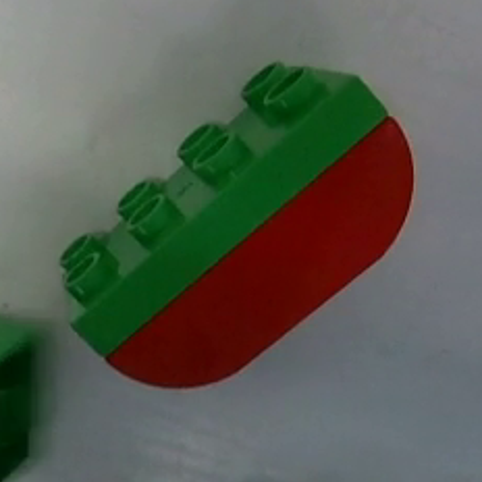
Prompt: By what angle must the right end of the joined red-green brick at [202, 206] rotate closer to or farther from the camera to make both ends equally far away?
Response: Turn it closer to the camera by 3°.

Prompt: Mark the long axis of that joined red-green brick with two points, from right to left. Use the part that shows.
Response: [351, 70] and [71, 325]

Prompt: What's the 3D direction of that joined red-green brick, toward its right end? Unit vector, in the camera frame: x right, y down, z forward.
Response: (0.73, -0.68, 0.05)

